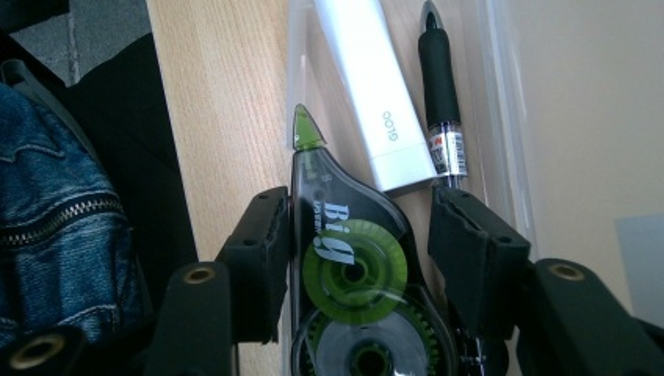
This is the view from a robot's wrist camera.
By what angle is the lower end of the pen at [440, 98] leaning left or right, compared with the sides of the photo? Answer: 8° right.
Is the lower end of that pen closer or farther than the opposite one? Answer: Closer.
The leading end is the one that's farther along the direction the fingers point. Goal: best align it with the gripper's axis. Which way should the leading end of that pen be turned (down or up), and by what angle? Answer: Turn it 58° down.
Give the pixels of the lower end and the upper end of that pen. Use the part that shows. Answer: [452, 188] and [426, 0]
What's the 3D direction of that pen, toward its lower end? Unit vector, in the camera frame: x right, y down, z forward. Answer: [0.04, 0.97, -0.24]
